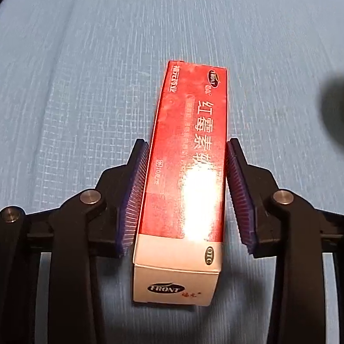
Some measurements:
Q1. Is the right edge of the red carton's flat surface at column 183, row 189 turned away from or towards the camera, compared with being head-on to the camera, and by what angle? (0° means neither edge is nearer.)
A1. 5 deg away

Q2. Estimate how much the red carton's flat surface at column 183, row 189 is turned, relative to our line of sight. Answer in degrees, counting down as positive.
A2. -18

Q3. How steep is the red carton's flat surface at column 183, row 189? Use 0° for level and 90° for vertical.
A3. 8 deg

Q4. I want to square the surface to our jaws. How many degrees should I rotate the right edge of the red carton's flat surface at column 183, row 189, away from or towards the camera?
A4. Turn it 5 deg towards the camera

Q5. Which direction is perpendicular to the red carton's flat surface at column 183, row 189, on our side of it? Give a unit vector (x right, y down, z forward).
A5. x=0.05, y=-0.37, z=-0.93

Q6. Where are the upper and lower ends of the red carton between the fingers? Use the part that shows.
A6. column 197, row 62 and column 173, row 306

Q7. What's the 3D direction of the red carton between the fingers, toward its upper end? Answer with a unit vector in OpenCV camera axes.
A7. x=0.12, y=-0.92, z=0.37

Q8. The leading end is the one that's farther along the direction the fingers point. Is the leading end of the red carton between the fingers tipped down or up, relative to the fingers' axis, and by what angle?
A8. 33 deg up

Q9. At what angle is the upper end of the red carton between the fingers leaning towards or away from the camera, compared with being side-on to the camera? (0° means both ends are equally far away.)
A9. 24 deg away

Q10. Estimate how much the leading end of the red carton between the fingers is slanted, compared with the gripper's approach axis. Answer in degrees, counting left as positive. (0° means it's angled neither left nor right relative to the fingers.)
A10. -6

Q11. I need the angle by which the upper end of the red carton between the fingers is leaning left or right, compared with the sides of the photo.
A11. 6 deg right

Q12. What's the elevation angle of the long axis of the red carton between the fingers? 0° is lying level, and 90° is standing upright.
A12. 6 deg

